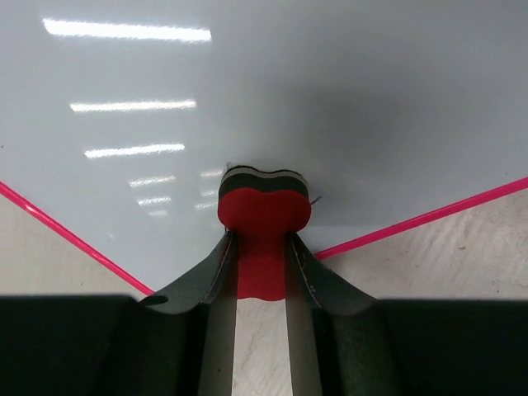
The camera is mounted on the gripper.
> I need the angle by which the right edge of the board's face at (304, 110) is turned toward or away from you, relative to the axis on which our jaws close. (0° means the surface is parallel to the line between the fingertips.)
1° away from me
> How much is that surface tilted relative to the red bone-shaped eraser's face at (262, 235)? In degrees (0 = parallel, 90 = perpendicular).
7°
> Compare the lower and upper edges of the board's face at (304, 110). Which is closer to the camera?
the upper edge
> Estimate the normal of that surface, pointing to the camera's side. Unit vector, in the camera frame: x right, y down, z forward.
x=0.01, y=0.56, z=-0.83
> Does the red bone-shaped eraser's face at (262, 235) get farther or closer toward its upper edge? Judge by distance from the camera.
closer
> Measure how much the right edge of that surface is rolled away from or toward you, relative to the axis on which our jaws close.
3° away from me
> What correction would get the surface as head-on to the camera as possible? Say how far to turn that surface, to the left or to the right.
turn it 3° to the left
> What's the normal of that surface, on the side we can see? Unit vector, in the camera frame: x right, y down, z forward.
x=0.05, y=0.47, z=-0.88
